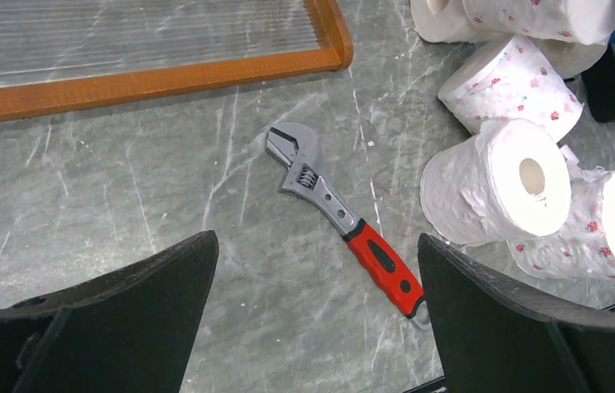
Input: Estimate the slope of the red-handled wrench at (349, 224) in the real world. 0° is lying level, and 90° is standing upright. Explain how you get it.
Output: Ends: upper (270, 127); lower (432, 326)
Axis, lower to upper (right, down, forward): (-0.63, -0.77, -0.07)
Up: (0.34, -0.19, -0.92)
Result: 1°.
